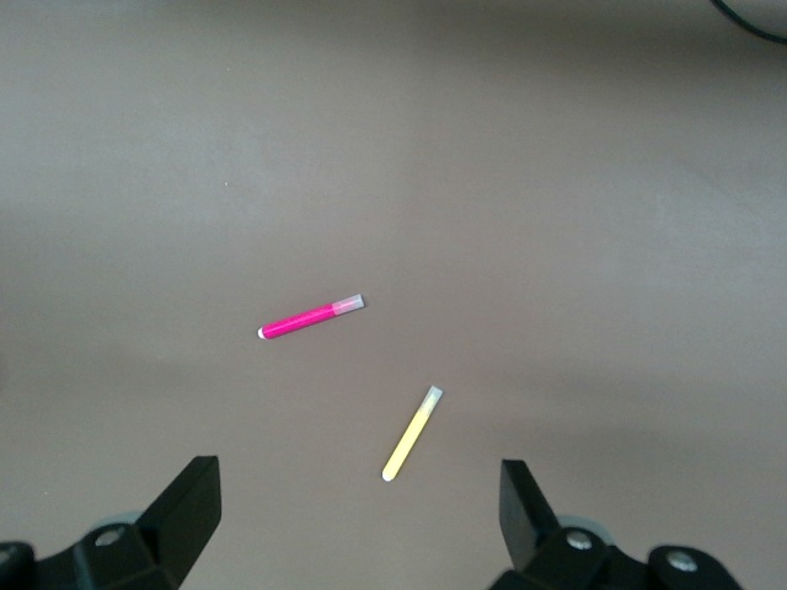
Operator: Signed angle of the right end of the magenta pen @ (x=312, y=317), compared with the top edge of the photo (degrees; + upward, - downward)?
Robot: 19
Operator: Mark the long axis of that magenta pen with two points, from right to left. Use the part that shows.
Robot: (x=363, y=300) and (x=258, y=335)
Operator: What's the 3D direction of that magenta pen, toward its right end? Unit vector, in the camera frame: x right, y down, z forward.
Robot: (0.95, -0.32, -0.06)
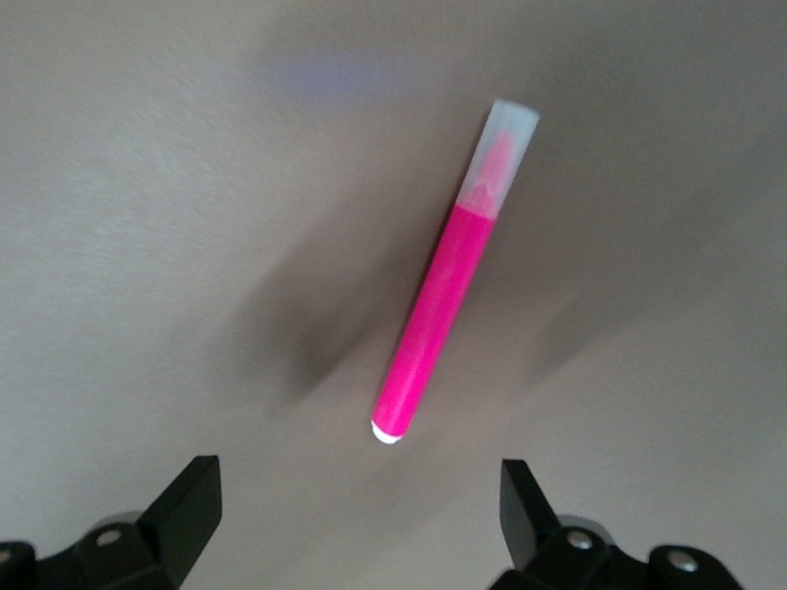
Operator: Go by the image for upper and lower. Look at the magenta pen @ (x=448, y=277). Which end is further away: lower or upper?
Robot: The lower end
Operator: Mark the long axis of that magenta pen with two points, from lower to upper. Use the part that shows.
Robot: (x=381, y=441) and (x=518, y=104)
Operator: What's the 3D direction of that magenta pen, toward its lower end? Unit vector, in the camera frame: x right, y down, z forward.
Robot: (-0.33, 0.89, 0.30)
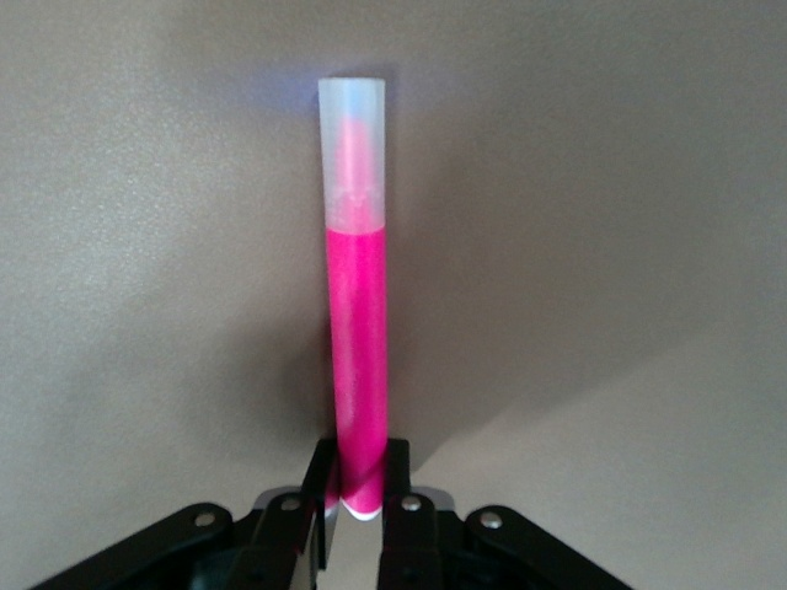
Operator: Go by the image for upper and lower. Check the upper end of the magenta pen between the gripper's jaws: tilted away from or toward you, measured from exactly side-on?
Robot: Toward me
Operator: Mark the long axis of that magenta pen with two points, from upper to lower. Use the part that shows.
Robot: (x=352, y=79) and (x=364, y=519)
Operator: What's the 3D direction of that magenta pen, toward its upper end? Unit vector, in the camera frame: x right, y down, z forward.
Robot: (0.00, -0.93, -0.37)
